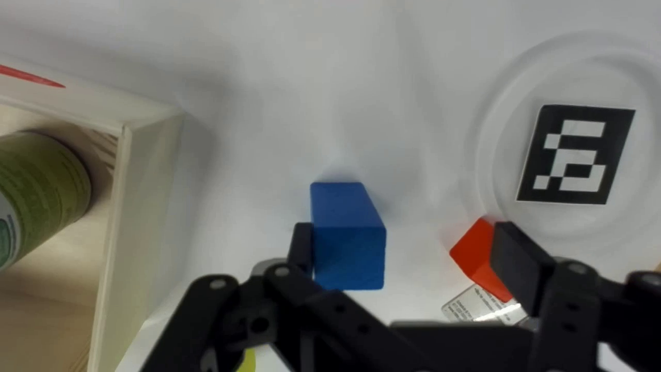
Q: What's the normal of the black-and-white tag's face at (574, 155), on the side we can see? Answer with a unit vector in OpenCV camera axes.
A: [0.06, 0.30, -0.95]
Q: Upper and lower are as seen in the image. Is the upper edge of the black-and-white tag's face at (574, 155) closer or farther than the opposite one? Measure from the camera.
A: closer
